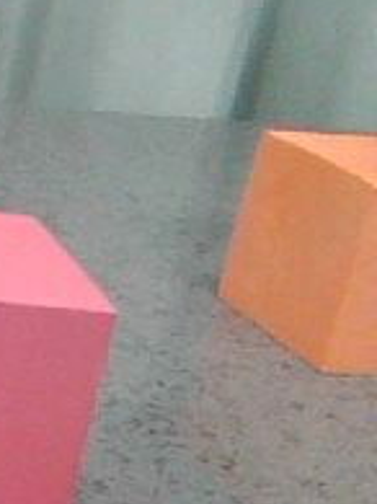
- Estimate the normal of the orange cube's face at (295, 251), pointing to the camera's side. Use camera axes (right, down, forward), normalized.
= x=-0.84, y=-0.02, z=-0.54
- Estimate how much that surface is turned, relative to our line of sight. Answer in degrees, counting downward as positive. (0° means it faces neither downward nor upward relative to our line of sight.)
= -2
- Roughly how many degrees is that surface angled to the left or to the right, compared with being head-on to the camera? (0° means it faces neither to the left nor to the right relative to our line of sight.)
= left by 54 degrees
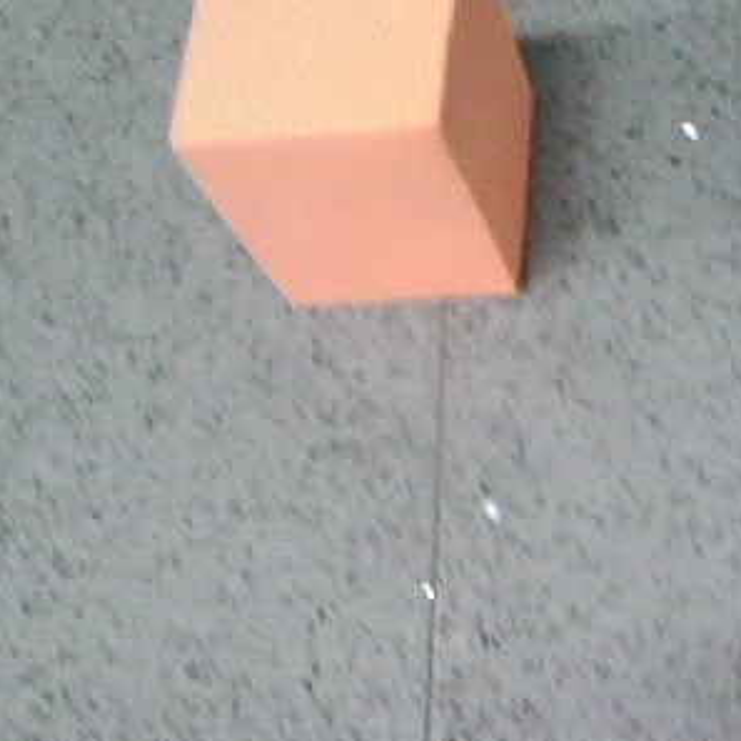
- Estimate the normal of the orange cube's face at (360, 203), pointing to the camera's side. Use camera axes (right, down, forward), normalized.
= x=-0.11, y=0.87, z=-0.48
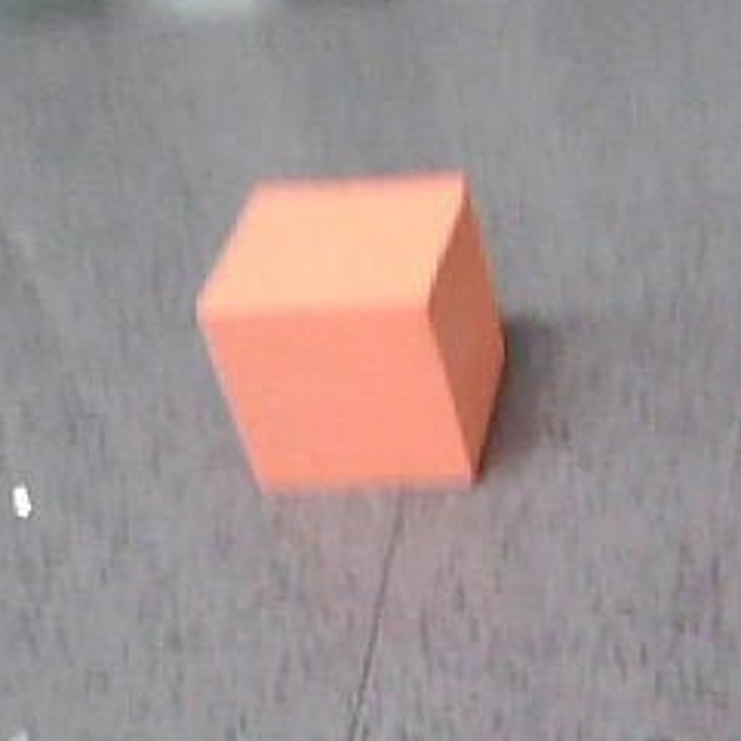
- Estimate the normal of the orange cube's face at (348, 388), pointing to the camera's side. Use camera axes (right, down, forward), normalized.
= x=-0.19, y=0.62, z=-0.77
